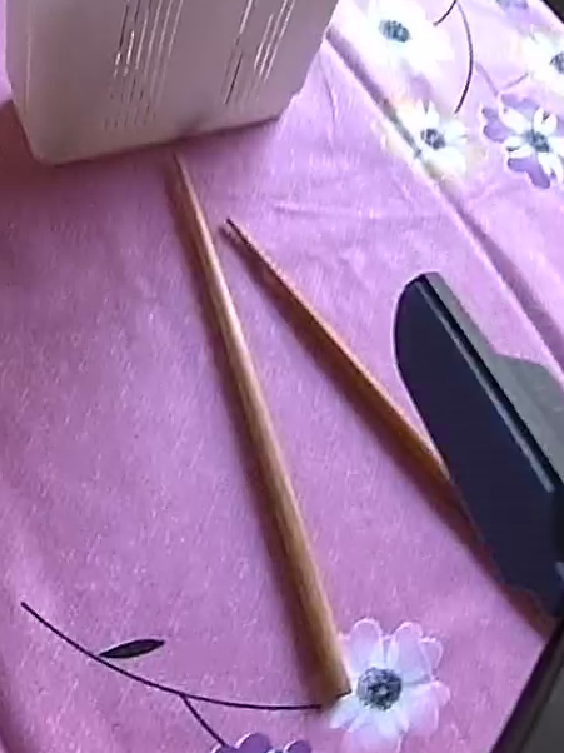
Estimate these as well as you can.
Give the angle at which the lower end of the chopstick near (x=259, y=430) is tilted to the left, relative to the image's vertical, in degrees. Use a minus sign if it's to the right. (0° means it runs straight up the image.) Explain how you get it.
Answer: Ends: lower (x=340, y=699); upper (x=173, y=156)
Result: -17
